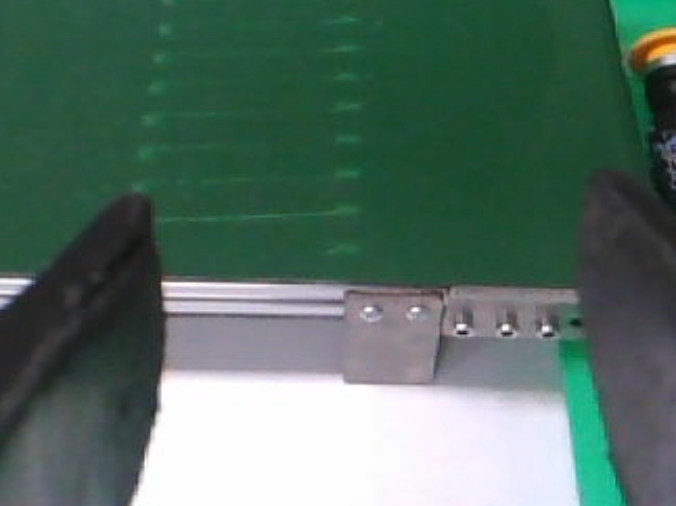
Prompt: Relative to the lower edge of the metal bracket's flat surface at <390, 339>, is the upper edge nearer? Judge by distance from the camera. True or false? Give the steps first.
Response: Normal (right, down, forward): x=-0.01, y=0.87, z=-0.49
Result: true

